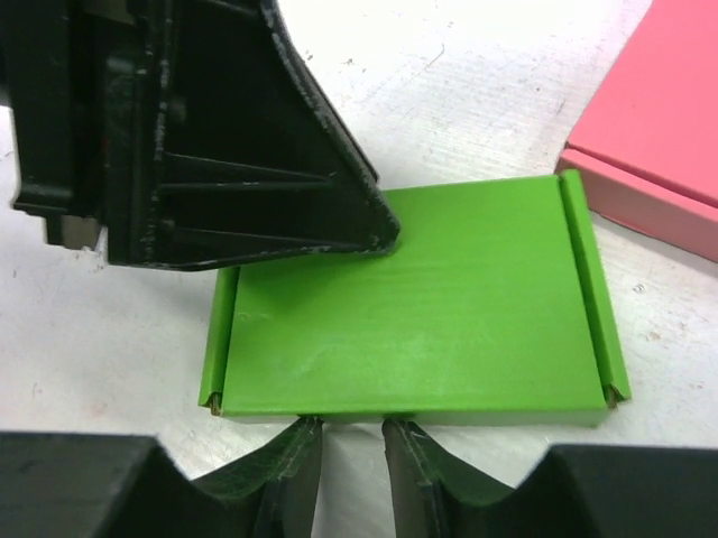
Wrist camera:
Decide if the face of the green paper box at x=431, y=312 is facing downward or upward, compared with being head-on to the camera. Up.
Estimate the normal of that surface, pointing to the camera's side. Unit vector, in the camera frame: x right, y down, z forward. x=-0.18, y=-0.42, z=-0.89
